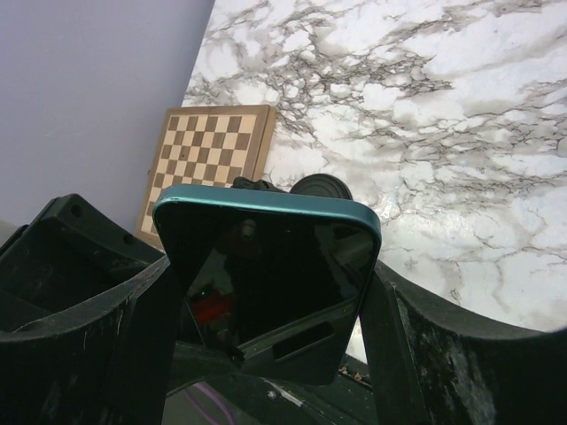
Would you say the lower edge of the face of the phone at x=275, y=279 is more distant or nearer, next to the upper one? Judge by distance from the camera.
More distant.

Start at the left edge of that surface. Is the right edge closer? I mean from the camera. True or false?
True.

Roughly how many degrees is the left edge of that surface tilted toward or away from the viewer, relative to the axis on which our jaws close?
8° away.

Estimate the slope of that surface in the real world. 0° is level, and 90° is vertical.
57°.

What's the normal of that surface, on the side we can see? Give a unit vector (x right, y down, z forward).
(-0.13, 0.67, -0.73)

